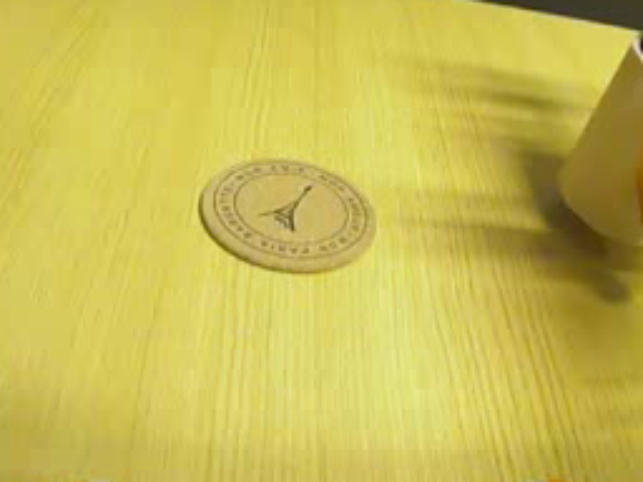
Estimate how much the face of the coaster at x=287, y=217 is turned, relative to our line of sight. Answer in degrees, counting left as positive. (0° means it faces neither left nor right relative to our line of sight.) -11
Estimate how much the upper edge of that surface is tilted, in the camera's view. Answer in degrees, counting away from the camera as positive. 48
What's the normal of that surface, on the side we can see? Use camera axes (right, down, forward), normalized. (0.15, -0.71, -0.69)
